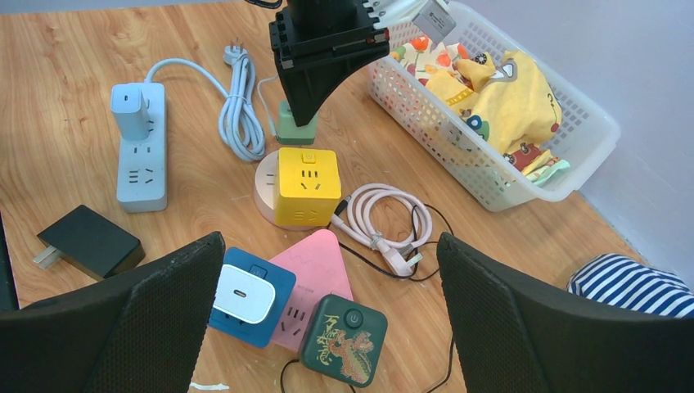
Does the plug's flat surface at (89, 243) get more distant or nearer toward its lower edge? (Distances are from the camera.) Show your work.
Normal (right, down, forward): (0.27, -0.56, -0.78)
Result: nearer
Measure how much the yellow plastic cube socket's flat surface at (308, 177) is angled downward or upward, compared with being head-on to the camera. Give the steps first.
Normal (right, down, forward): (0.26, -0.51, -0.82)
Result: up by 34 deg
